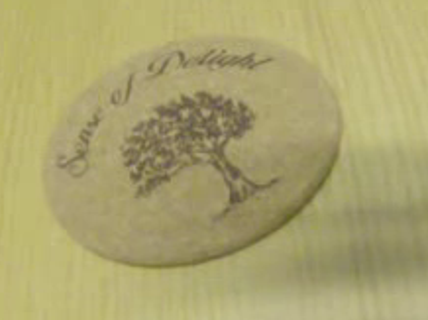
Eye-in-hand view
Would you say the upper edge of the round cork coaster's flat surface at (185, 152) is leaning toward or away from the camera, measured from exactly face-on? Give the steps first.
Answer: Normal (right, down, forward): [-0.26, -0.54, -0.80]
Result: Away from the camera.
